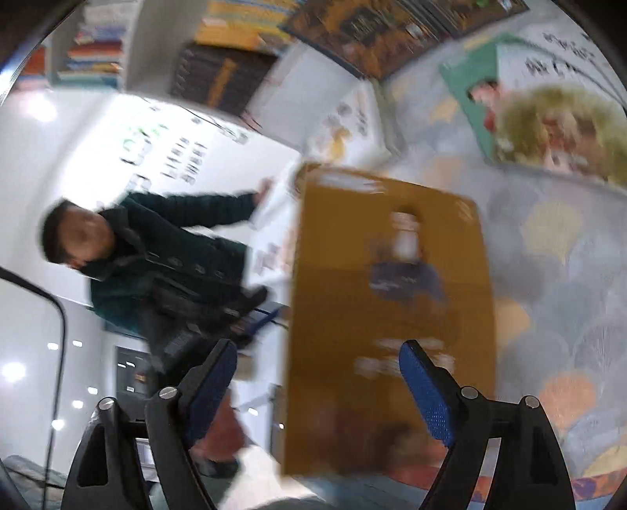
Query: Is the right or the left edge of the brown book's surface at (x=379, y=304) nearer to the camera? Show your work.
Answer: Normal (right, down, forward): x=0.08, y=-0.38, z=-0.92
Result: Left.
